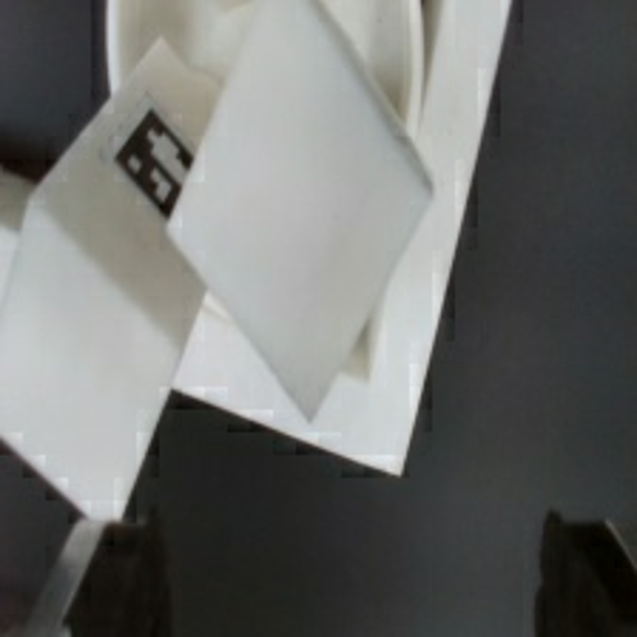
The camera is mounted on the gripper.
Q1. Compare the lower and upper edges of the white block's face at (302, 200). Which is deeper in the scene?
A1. The lower edge.

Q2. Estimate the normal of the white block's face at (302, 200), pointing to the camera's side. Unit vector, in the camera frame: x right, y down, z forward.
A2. [-0.01, 0.36, -0.93]

